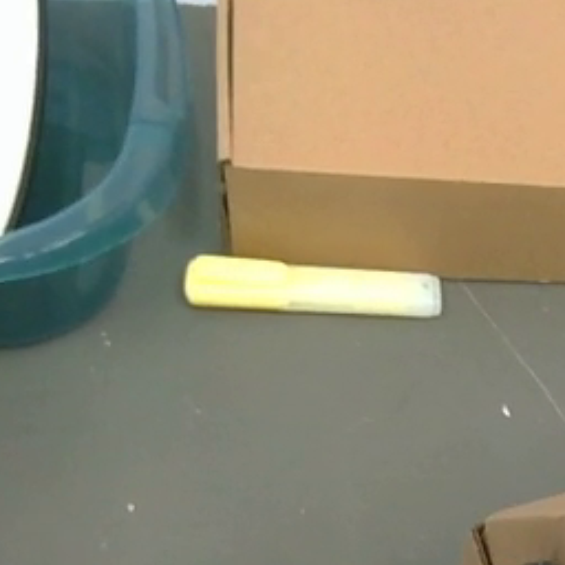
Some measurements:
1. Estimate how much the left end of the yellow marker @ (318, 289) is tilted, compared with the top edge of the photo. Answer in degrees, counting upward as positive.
4
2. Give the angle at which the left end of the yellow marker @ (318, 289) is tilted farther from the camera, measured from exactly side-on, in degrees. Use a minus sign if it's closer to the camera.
-3
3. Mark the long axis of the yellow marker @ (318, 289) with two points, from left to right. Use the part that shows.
(186, 281) and (441, 297)
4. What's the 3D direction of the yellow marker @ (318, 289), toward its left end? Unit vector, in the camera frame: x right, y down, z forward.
[-1.00, -0.04, -0.02]
